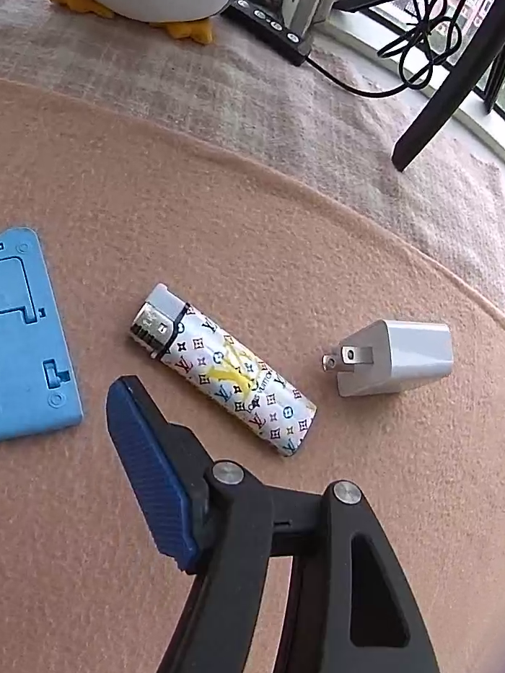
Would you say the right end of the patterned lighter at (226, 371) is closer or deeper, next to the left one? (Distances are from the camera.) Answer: Deeper
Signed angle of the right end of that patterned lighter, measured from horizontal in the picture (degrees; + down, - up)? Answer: 40
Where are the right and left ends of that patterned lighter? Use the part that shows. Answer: (305, 439) and (142, 305)
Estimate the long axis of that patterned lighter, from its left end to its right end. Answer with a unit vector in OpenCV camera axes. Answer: (0.77, 0.60, 0.20)
